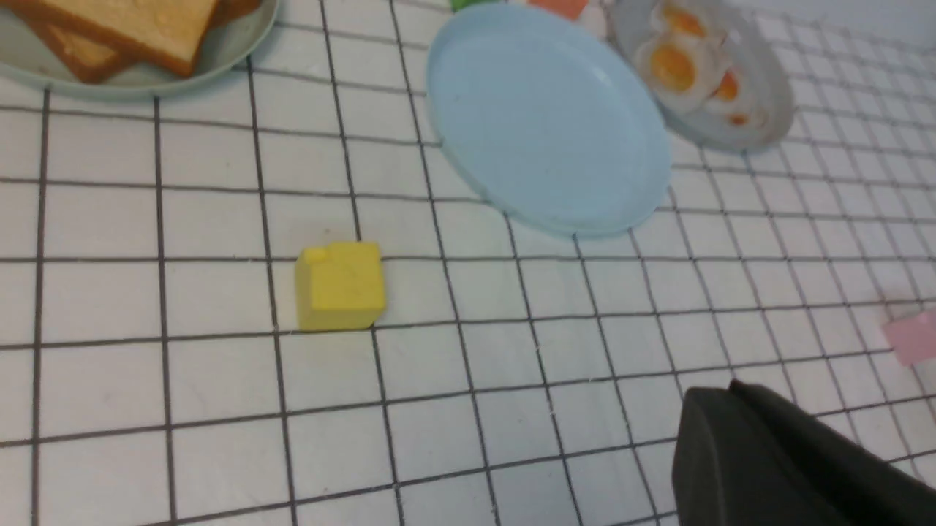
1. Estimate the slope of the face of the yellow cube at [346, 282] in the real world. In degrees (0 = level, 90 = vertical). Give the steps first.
Normal (right, down, forward): (0.39, -0.38, -0.84)
Up: (0.42, -0.41, -0.81)
Result: 4 degrees
